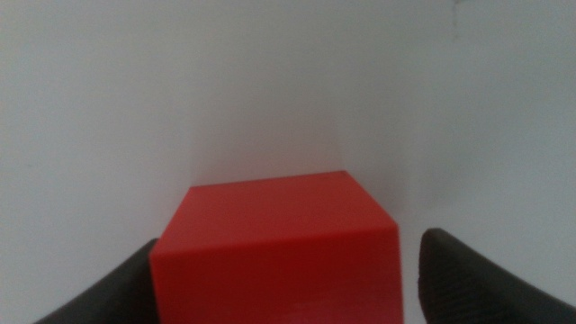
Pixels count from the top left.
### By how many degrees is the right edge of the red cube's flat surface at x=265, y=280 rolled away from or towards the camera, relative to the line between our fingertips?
4 degrees away

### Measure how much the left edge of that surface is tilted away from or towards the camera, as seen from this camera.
1 degree towards

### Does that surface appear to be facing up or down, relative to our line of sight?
down

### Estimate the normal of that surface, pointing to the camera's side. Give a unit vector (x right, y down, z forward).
x=0.07, y=0.12, z=-0.99

